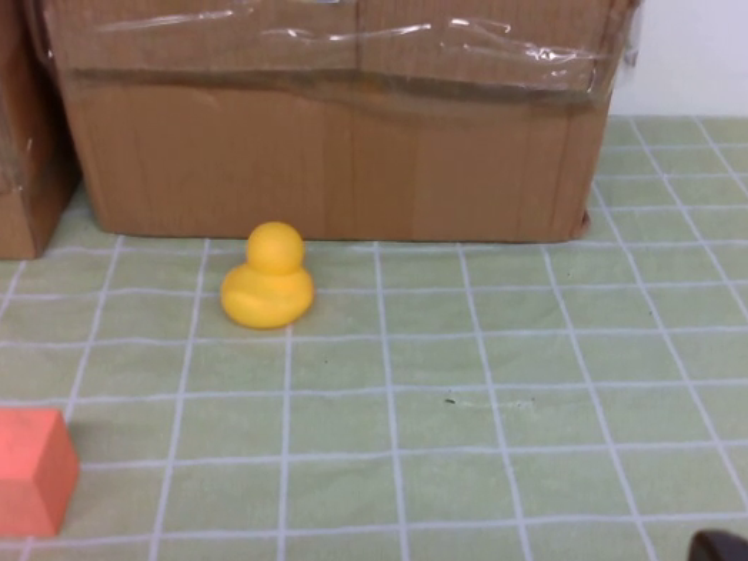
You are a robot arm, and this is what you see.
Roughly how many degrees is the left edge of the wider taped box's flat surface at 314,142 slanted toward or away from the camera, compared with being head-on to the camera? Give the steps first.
Normal (right, down, forward): [-0.01, 0.64, -0.77]
Result: away by 5 deg

